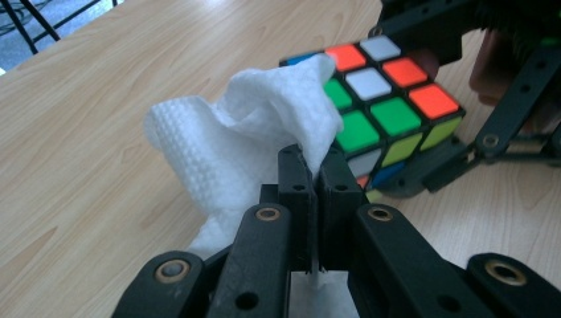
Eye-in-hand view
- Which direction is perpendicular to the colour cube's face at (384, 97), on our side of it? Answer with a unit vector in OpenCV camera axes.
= [-0.01, -0.56, -0.83]
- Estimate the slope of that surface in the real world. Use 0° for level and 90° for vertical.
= 2 degrees
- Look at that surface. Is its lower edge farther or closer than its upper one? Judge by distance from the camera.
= closer
